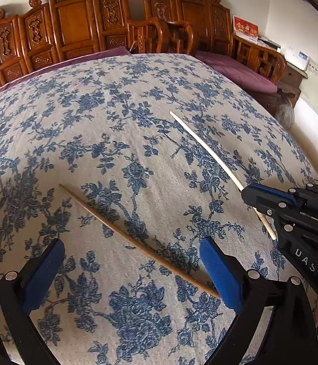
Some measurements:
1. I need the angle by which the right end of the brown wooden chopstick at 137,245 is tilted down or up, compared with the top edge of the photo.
Down by 35 deg
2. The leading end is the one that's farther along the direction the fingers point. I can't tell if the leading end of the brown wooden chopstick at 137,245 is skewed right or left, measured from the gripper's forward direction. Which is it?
Left
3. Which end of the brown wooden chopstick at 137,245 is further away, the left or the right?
Left
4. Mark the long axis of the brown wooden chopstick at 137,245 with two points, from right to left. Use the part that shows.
220,297 and 59,184
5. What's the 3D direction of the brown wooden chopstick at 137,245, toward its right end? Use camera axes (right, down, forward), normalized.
[0.84, 0.50, -0.21]
